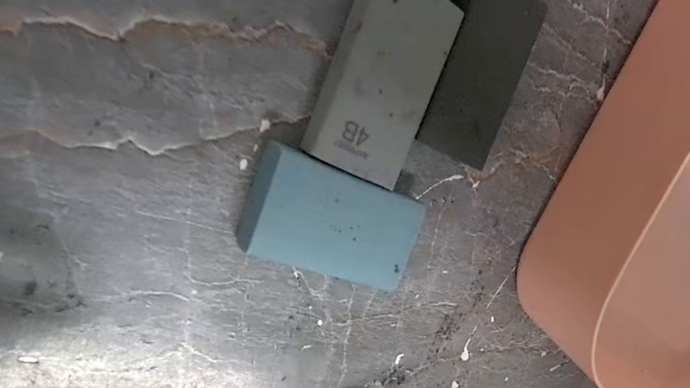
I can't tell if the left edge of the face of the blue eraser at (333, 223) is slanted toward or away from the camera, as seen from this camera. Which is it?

toward the camera

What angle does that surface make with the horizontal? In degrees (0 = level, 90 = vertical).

0°

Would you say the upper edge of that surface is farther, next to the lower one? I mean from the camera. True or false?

false

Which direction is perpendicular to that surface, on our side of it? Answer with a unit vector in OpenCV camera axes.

[0.44, 0.26, -0.86]

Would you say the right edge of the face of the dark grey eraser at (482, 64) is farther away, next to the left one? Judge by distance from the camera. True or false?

true

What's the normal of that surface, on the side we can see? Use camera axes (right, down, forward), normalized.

[0.42, 0.25, -0.87]

